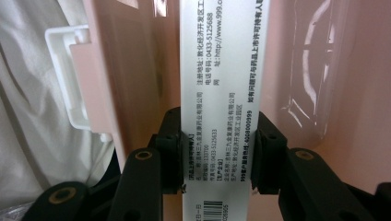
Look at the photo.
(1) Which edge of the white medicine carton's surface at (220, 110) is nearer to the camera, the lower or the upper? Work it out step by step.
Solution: Normal (right, down, forward): [-0.02, 0.29, -0.96]
Result: Upper.
